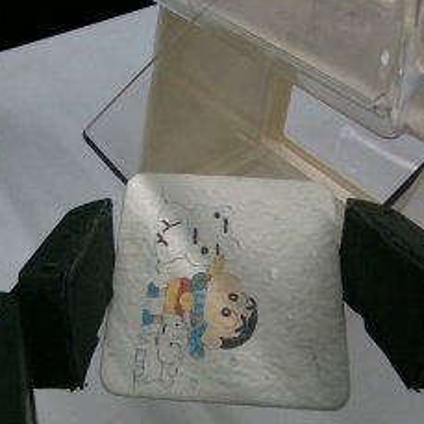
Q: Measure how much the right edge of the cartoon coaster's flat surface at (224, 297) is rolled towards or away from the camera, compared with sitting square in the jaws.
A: Towards by 2°.
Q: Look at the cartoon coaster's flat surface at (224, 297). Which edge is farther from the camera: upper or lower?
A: Upper.
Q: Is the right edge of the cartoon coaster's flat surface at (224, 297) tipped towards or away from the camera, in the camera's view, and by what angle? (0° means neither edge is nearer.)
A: Away by 3°.
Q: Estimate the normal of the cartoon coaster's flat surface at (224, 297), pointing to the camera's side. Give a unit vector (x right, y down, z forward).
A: (0.02, -0.42, -0.91)
